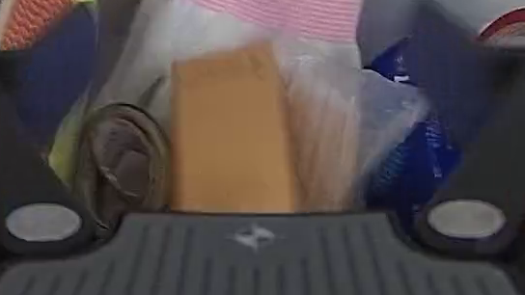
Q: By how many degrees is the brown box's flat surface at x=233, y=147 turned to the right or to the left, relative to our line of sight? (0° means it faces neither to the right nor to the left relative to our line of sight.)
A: 7° to the right
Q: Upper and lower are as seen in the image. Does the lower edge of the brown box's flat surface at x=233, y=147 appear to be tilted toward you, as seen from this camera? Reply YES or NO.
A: YES
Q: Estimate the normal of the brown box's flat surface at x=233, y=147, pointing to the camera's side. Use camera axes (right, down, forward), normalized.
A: x=0.14, y=-0.43, z=-0.89
